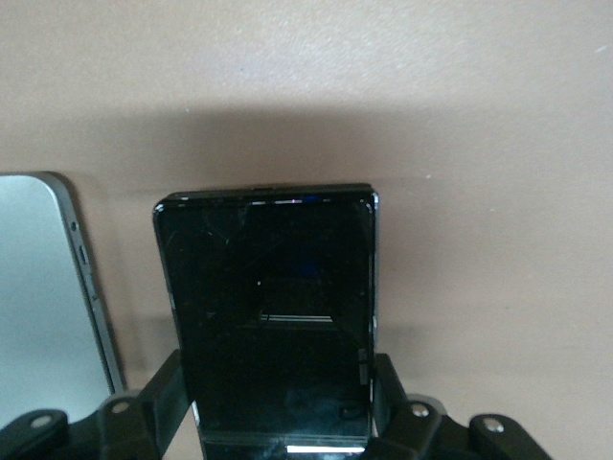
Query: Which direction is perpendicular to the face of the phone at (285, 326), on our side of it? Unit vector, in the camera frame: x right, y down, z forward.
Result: (-0.05, 0.30, -0.95)
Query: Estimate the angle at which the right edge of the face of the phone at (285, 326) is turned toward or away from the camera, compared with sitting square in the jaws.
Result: 3 degrees toward.
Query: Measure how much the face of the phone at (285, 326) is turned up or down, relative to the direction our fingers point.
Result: 11 degrees down.
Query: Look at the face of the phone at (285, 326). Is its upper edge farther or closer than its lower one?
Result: Closer.
